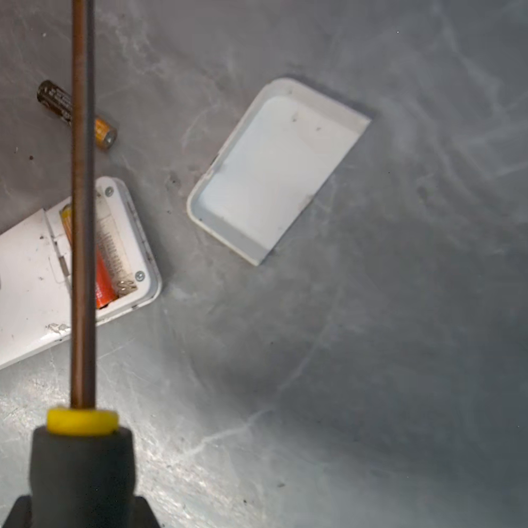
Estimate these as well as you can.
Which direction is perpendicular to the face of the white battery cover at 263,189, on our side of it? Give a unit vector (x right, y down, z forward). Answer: x=0.04, y=0.00, z=-1.00
